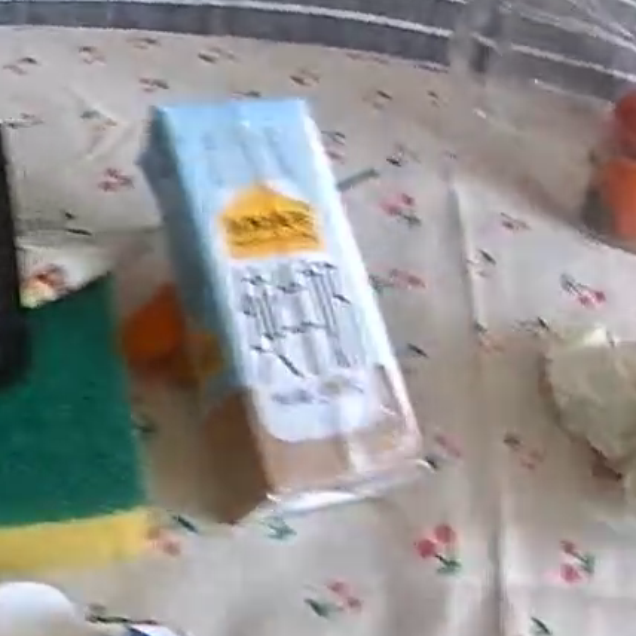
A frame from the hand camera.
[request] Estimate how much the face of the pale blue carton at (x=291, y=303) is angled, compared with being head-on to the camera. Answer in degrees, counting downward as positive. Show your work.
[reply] Normal (right, down, forward): x=0.31, y=-0.40, z=-0.86
Result: -26
